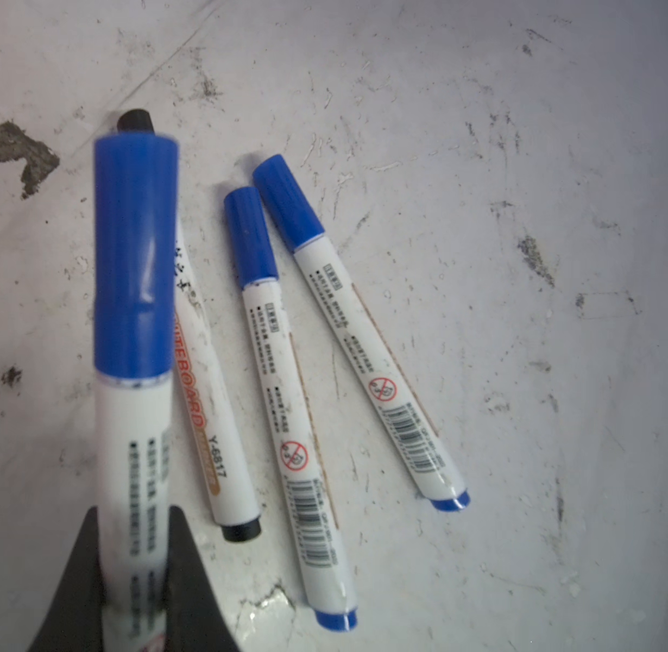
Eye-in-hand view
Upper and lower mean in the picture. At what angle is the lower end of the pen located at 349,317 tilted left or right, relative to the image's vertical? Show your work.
Ends: lower 453,511; upper 264,161
Result: 28 degrees right.
